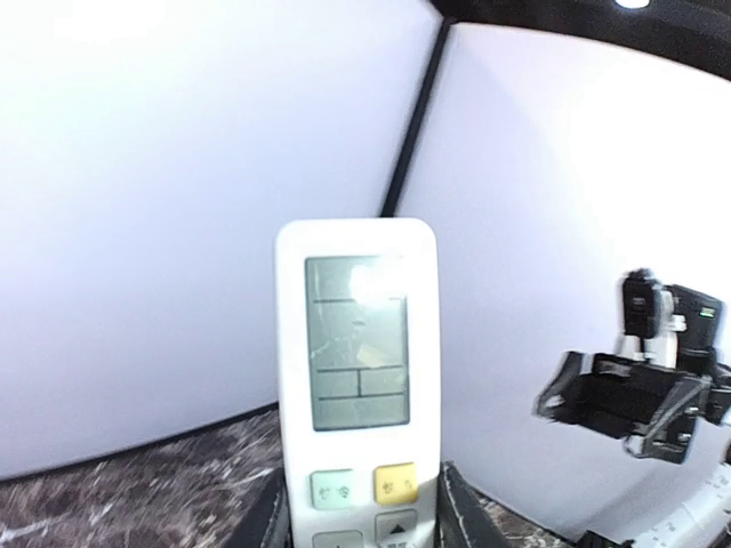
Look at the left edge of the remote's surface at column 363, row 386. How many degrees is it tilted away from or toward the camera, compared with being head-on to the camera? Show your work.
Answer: Normal (right, down, forward): x=0.10, y=-0.07, z=-0.99
Result: 6 degrees toward
